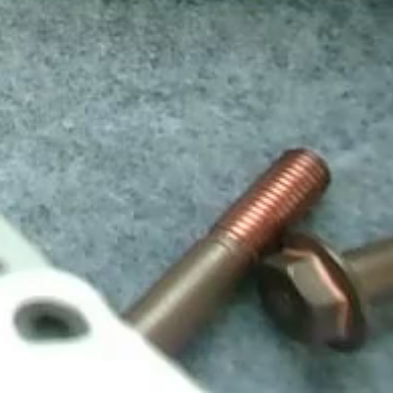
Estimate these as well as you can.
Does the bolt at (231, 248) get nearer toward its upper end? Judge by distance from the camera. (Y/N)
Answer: N
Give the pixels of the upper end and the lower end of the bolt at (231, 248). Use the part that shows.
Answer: (319, 156) and (144, 337)
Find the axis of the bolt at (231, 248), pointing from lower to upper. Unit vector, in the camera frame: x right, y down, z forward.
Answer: x=0.62, y=-0.64, z=0.45
